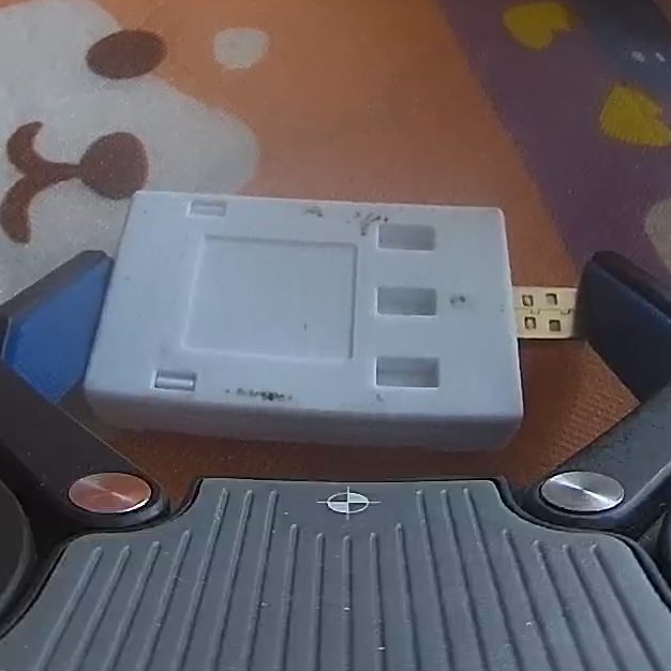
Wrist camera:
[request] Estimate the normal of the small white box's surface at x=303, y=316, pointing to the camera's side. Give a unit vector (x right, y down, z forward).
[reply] x=0.02, y=-0.49, z=-0.87
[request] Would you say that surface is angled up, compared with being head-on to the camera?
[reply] yep
